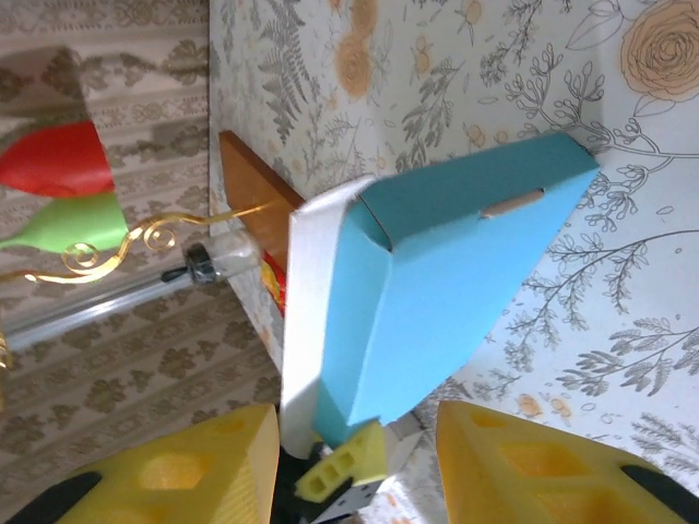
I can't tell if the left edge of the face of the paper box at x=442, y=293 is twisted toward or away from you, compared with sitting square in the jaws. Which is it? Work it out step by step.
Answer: Normal (right, down, forward): x=0.55, y=0.65, z=-0.52
Line between the fingertips: x=1.00, y=-0.02, z=-0.01
Result: Toward me.
